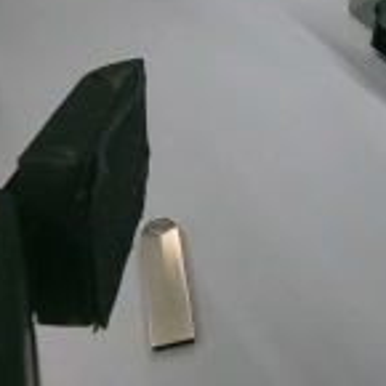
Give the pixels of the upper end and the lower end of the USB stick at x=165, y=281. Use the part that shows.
x=159, y=220 and x=172, y=346
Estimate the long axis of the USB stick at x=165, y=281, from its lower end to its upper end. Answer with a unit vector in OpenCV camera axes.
x=-0.14, y=-0.84, z=0.53
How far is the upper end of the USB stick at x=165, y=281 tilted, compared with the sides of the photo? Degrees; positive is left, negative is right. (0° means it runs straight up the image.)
6
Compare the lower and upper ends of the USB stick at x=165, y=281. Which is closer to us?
Lower.
